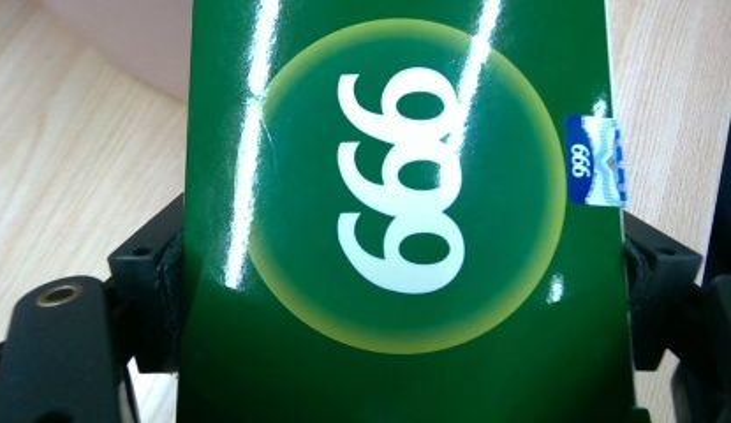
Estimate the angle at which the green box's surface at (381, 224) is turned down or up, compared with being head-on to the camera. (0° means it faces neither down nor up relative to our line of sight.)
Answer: up by 3 degrees
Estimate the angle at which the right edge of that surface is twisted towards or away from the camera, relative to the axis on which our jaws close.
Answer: 0 degrees
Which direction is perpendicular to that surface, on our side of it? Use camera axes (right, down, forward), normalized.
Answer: x=0.01, y=-0.08, z=-1.00
